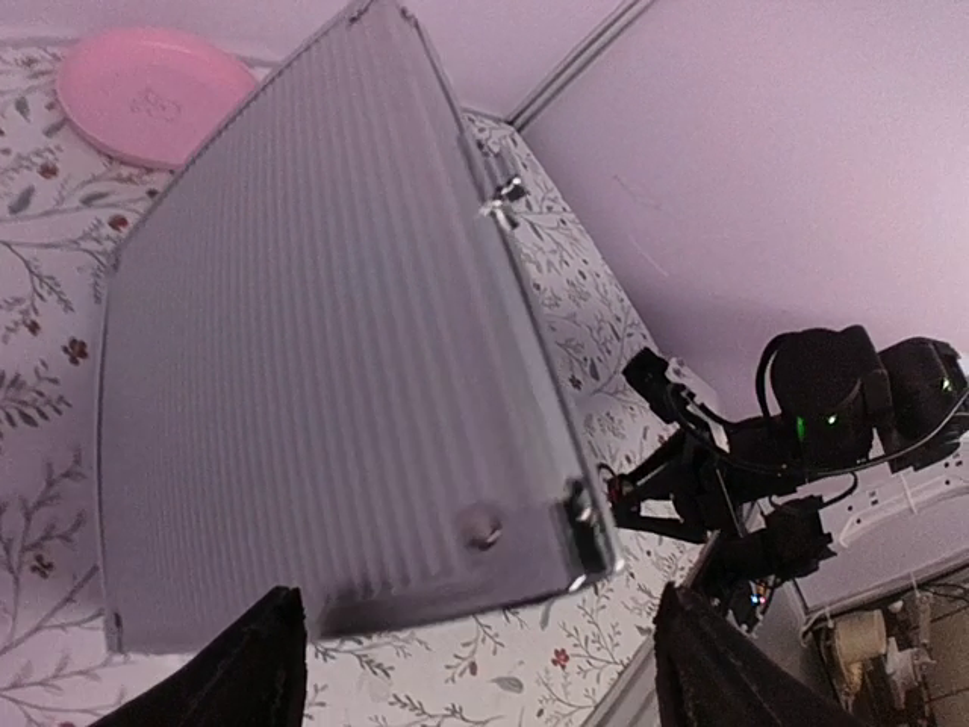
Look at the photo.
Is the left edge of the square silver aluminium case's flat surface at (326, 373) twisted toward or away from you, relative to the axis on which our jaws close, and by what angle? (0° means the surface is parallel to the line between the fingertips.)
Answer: 30 degrees away.
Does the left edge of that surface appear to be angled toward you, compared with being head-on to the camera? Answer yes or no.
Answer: No.
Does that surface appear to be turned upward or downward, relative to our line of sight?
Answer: Up.
